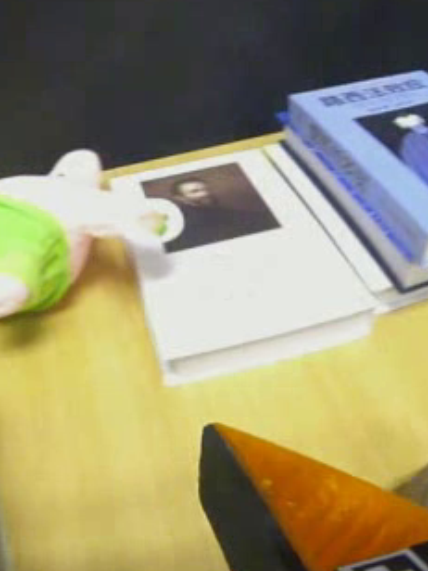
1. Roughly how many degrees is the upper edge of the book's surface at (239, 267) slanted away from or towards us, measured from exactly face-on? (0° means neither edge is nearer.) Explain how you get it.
Normal (right, down, forward): (-0.05, -0.71, -0.70)
Result: 47 degrees away.
